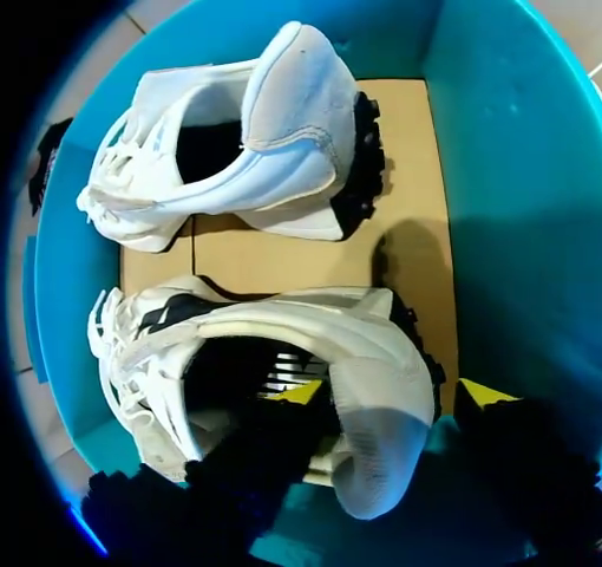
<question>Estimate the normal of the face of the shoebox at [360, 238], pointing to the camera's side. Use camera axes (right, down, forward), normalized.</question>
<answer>[-0.31, 0.03, -0.95]</answer>
